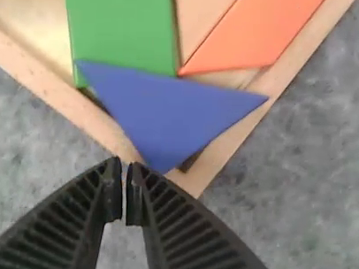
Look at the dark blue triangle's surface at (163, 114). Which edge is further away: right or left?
right
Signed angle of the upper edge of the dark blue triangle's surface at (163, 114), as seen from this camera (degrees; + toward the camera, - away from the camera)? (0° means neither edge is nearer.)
3
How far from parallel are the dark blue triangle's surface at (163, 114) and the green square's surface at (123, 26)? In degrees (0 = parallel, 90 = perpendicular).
3 degrees
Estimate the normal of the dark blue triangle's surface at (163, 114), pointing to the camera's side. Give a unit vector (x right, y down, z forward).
x=0.21, y=0.10, z=-0.97
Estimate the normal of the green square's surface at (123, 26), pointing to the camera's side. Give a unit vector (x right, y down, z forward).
x=0.18, y=0.14, z=-0.97
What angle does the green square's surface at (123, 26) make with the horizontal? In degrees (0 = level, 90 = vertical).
3 degrees
